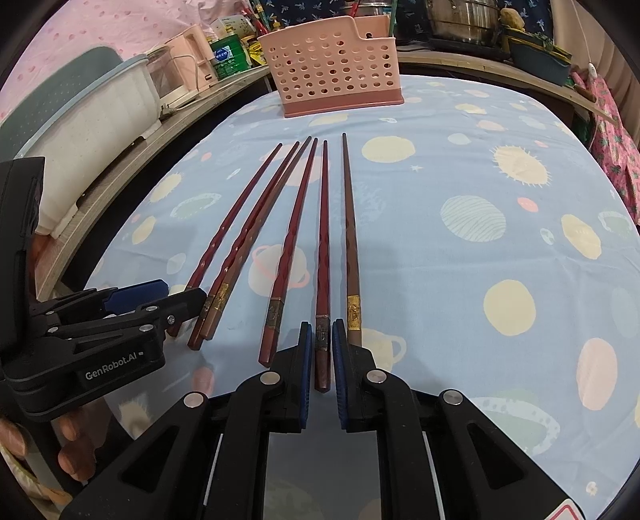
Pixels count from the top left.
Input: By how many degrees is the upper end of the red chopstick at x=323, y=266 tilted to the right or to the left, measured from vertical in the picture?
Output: to the right by 1°
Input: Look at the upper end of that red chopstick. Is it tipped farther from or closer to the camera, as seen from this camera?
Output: farther from the camera
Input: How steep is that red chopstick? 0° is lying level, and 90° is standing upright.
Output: 1°
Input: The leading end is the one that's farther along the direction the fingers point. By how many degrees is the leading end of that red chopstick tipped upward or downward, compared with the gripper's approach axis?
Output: upward by 40°
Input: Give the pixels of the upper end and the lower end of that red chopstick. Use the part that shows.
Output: x=325, y=140 and x=321, y=393
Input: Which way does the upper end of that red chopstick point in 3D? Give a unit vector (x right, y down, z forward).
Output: (0.02, -0.80, 0.60)
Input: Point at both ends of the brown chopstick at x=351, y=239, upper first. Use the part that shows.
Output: x=343, y=133 and x=355, y=345
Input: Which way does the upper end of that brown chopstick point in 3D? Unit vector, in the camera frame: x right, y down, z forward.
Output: (0.04, -0.80, 0.60)
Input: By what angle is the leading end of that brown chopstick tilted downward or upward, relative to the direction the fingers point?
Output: upward by 40°
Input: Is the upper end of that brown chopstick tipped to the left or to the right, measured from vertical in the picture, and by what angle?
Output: to the left by 3°
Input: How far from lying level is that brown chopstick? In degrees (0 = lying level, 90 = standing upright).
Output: 1°
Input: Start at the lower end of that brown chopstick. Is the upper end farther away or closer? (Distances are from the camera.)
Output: farther away
